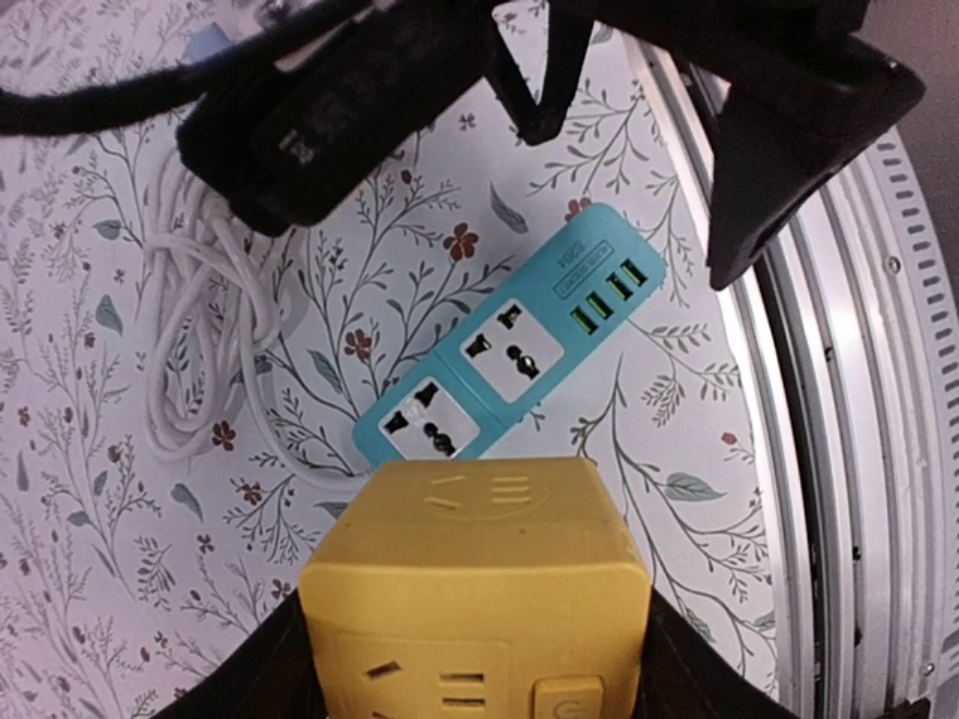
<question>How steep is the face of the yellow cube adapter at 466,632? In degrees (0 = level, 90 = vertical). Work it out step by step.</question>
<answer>Normal (right, down, forward): (-0.05, 0.06, -1.00)
Up: (-0.09, -0.04, -1.00)
Result: 6°</answer>
